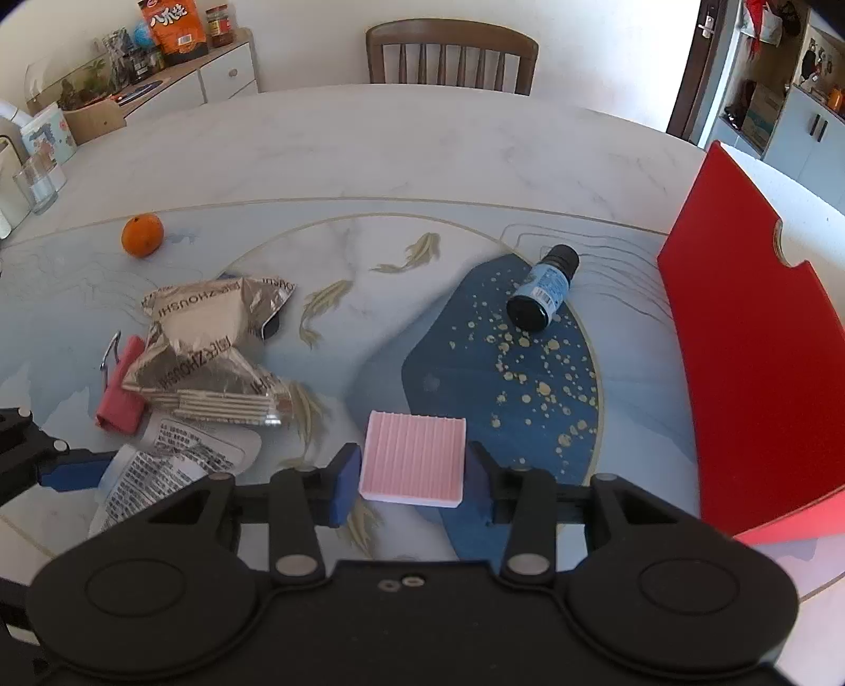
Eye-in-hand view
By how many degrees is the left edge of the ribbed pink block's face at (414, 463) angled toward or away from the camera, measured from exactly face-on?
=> 1° toward.
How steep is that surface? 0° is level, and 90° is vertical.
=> 2°.
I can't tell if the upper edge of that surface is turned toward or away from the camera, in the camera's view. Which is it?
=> Away.
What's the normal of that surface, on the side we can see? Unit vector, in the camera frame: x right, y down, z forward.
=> [0.04, -0.55, -0.83]
